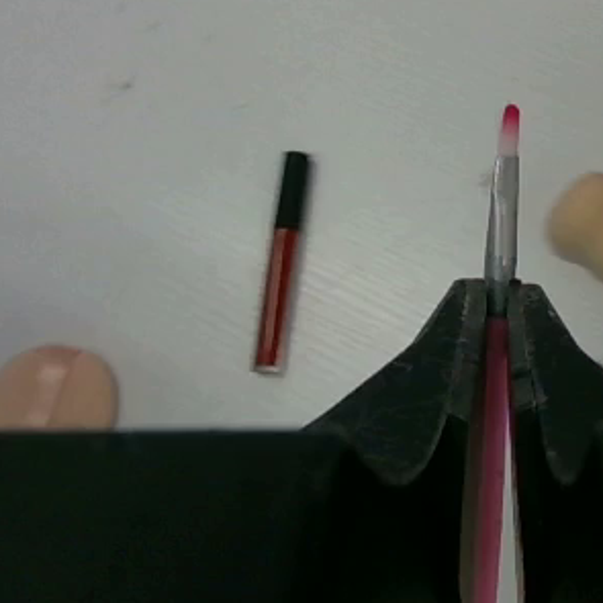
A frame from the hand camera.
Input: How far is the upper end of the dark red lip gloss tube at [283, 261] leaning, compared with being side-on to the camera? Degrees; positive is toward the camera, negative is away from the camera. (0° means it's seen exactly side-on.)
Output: -9
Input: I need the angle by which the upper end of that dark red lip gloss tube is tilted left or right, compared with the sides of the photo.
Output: 9 degrees right
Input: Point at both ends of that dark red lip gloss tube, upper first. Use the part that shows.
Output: [300, 153] and [265, 373]
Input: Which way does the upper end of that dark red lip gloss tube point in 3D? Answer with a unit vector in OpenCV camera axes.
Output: (0.13, -0.99, 0.10)
